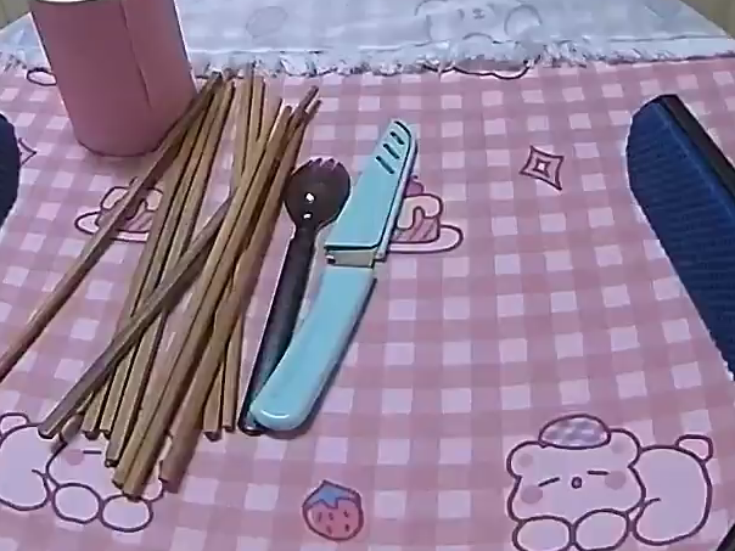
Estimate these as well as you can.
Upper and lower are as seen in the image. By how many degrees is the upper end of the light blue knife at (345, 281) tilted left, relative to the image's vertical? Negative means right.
-22
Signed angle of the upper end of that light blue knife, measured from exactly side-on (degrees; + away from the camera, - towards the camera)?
36
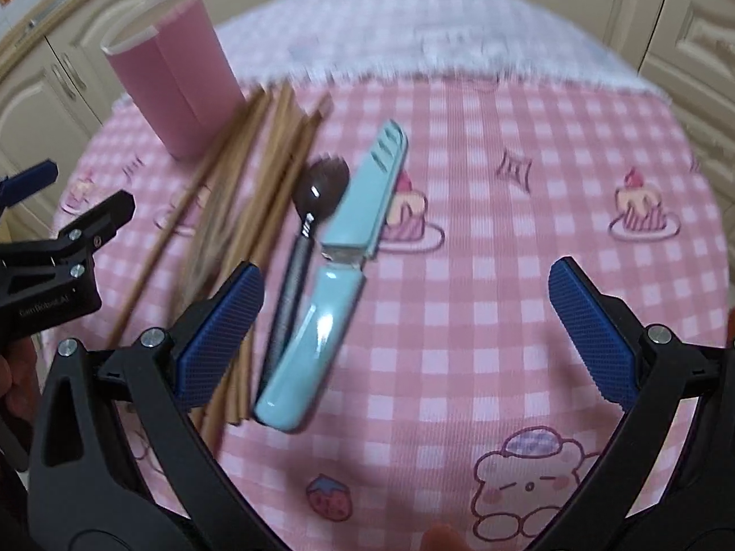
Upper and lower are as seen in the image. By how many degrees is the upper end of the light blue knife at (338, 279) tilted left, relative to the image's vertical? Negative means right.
-21
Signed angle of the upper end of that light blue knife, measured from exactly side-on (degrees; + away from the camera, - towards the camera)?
20
